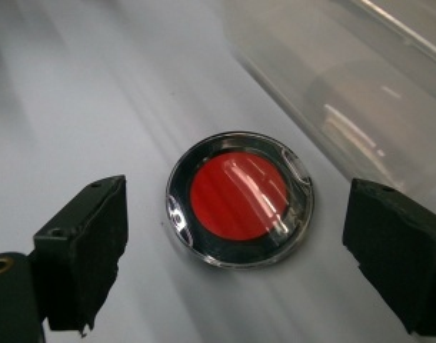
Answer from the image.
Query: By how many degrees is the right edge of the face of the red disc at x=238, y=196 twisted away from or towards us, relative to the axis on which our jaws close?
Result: towards us by 5°
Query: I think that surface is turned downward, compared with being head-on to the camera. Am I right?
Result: no
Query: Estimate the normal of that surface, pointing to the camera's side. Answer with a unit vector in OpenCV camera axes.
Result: x=-0.04, y=-0.44, z=-0.90
